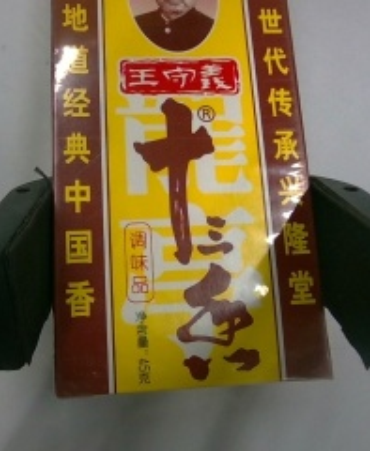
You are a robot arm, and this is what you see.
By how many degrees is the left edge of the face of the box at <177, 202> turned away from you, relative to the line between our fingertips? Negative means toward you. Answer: -6
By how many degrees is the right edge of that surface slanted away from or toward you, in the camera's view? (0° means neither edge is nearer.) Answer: away from me by 9 degrees
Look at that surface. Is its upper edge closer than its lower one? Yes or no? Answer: no
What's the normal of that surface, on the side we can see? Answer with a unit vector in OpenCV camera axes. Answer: x=0.17, y=-0.19, z=-0.97
